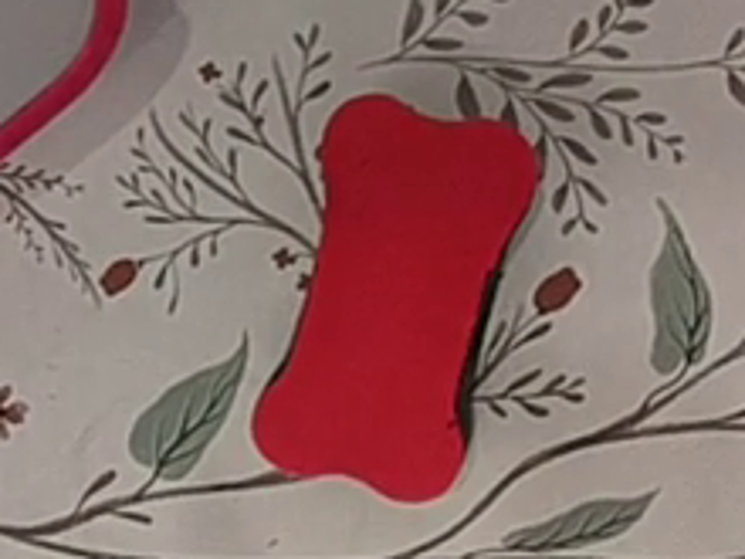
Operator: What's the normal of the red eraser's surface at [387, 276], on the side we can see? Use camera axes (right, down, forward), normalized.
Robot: x=-0.09, y=-0.04, z=-1.00
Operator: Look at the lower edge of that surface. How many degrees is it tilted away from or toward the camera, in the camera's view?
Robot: Toward the camera by 2°.
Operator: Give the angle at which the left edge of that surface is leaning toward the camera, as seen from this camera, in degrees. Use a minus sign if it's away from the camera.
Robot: -4
